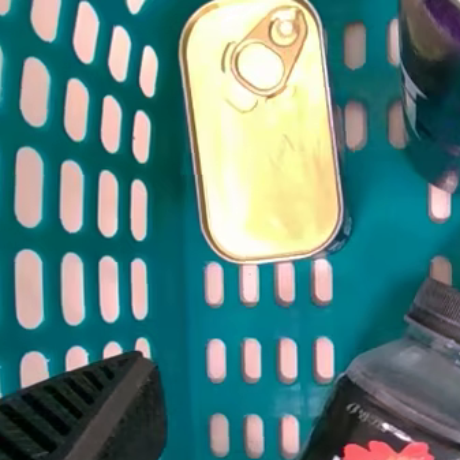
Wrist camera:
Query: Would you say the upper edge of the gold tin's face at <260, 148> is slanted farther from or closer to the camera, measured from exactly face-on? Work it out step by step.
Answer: Normal (right, down, forward): x=-0.29, y=-0.10, z=-0.95
Result: Farther.
